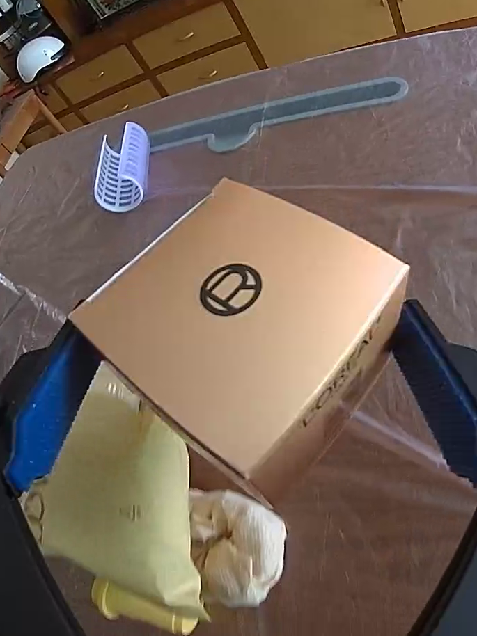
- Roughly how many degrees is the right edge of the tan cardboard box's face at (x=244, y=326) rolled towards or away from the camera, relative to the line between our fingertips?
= Towards by 8 degrees
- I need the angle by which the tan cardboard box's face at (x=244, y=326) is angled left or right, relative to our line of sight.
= Left by 10 degrees
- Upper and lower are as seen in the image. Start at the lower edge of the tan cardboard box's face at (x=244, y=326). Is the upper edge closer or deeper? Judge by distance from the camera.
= Deeper
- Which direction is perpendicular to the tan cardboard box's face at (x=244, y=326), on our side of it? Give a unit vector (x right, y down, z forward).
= (-0.16, -0.44, -0.88)
